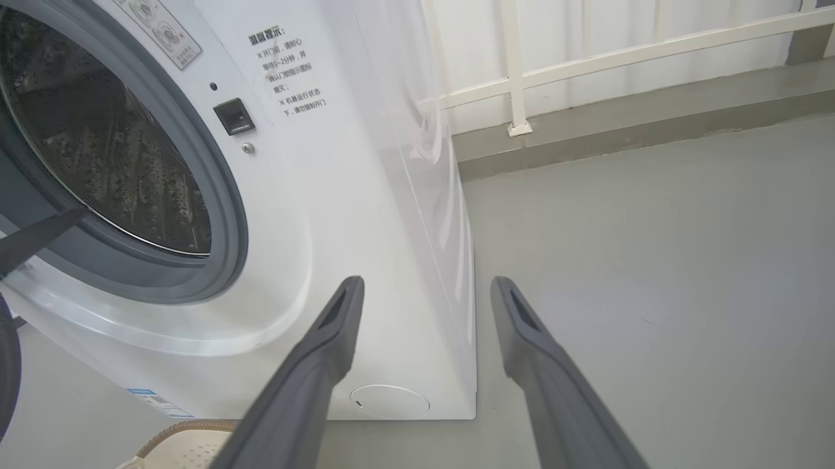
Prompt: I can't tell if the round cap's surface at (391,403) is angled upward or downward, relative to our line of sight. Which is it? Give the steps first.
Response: Normal (right, down, forward): (-0.12, 0.60, -0.79)
Result: Downward

